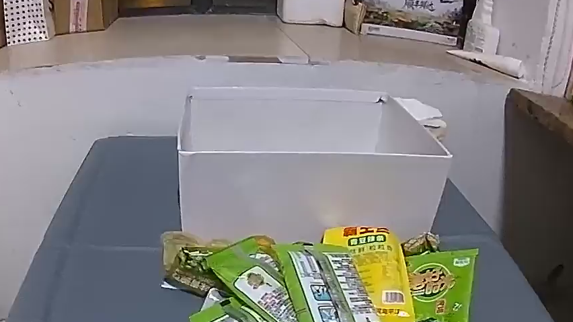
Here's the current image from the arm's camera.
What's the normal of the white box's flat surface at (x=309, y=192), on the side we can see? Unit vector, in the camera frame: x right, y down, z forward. [0.14, 0.50, -0.86]
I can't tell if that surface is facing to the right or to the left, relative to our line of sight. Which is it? right
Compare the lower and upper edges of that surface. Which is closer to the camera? upper
